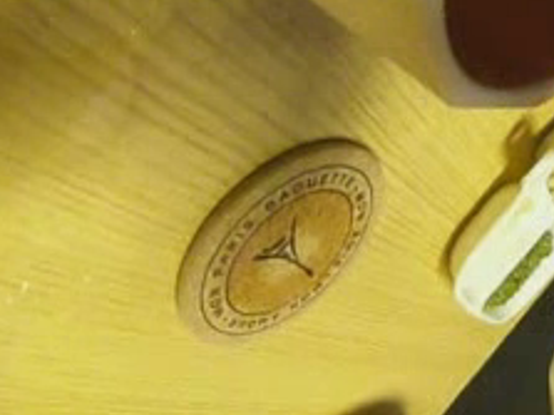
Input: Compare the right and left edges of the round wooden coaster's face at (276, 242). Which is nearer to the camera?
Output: left
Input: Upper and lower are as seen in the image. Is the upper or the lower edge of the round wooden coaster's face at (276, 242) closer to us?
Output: upper
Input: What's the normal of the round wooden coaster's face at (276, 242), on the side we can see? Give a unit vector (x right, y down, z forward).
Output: (0.62, 0.48, -0.62)
